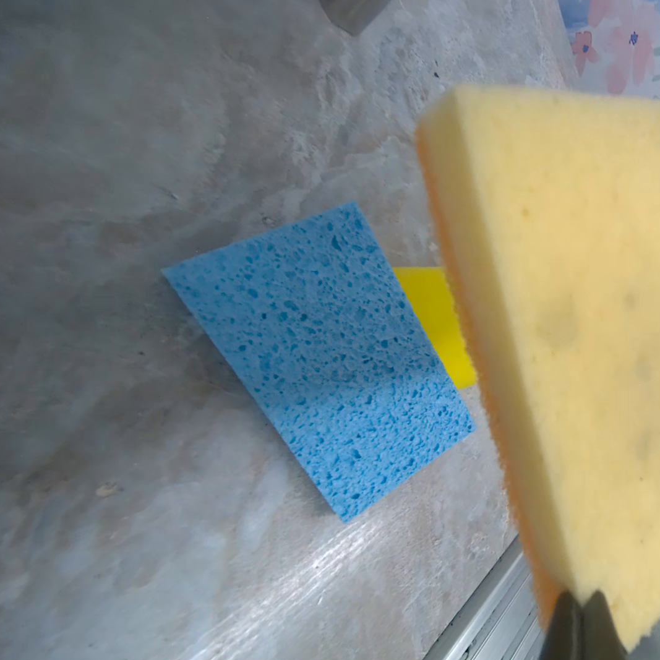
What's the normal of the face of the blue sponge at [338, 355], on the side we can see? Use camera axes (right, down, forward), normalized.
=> (0.09, -0.04, -1.00)
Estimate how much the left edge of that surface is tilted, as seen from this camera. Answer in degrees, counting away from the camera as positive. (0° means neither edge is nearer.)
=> -6
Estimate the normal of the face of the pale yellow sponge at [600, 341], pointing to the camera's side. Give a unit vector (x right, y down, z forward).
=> (0.19, -0.06, -0.98)
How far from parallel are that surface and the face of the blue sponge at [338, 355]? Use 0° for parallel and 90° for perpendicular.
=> 6°
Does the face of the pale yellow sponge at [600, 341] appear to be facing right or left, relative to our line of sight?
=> Right
